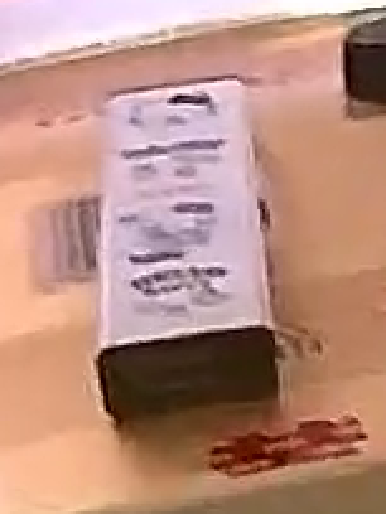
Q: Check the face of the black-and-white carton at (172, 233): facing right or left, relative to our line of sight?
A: Left
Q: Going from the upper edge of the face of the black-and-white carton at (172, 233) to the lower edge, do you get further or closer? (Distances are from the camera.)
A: Closer
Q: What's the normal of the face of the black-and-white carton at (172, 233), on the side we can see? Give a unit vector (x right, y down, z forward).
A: [-0.12, -0.83, -0.55]
